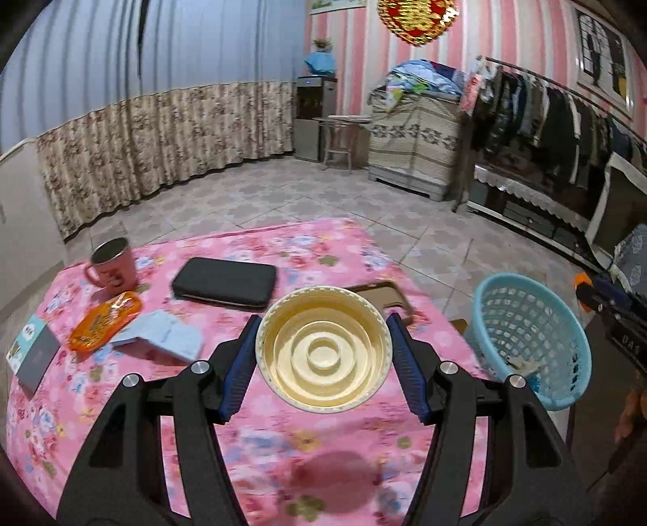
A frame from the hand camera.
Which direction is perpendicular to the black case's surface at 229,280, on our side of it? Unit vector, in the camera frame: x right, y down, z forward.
[0.05, -0.78, -0.62]
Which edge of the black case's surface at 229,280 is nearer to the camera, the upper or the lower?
the lower edge
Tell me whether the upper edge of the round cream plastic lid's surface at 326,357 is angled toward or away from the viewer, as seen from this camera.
away from the viewer
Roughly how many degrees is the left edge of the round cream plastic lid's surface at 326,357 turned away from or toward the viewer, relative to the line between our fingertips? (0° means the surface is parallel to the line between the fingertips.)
toward the viewer by 4 degrees
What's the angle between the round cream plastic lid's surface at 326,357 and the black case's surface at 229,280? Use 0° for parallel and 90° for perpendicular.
19 degrees
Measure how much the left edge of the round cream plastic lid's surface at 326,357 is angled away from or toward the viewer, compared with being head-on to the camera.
toward the viewer by 5 degrees
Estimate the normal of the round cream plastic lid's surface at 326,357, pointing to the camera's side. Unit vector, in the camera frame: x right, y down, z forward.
[0.08, -0.54, -0.84]
